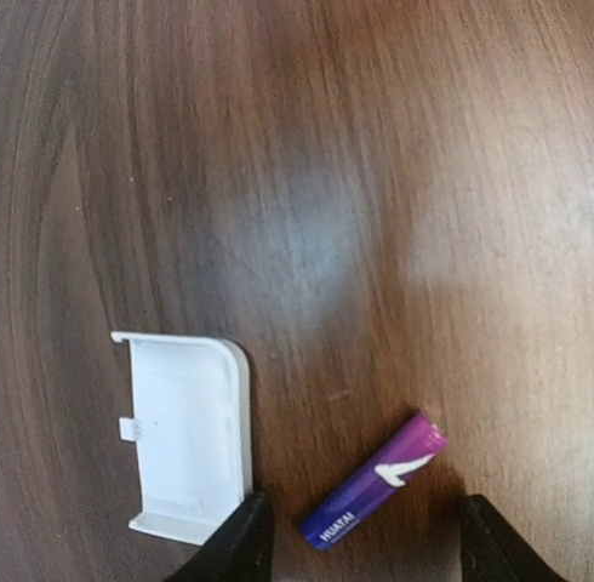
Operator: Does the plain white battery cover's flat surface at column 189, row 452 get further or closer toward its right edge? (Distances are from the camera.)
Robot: closer
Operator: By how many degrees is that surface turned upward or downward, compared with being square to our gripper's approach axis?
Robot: 26 deg up
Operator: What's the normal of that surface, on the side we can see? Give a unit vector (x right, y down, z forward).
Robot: [-0.28, -0.05, -0.96]
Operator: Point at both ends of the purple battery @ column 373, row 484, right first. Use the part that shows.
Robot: column 433, row 424 and column 309, row 541
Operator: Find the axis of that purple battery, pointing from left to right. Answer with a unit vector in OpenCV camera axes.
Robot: [0.66, -0.74, -0.10]
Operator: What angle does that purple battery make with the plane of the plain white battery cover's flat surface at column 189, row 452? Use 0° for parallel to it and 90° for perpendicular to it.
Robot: 3 deg
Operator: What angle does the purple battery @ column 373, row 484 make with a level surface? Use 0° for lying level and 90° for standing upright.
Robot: 0 deg
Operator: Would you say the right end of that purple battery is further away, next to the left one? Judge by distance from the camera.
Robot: no
